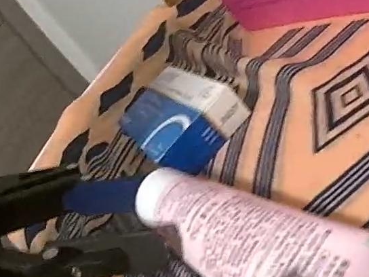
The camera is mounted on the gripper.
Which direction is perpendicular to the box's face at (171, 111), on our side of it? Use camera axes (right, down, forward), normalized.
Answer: (-0.65, -0.63, -0.44)
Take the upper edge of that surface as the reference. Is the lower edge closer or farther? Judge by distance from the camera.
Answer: Closer
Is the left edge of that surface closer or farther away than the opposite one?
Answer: Farther away
